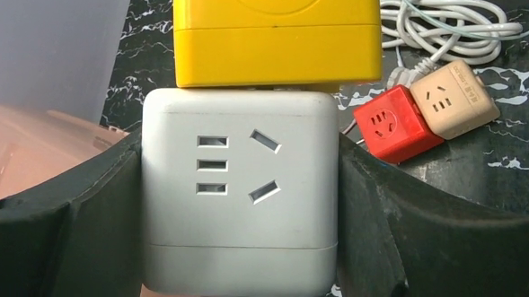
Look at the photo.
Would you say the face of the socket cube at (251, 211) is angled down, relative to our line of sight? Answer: Yes
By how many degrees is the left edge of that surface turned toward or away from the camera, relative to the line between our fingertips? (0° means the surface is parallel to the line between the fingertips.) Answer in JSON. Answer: {"direction": "away", "degrees": 2}
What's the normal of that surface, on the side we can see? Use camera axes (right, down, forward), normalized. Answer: [0.02, 0.11, -0.99]
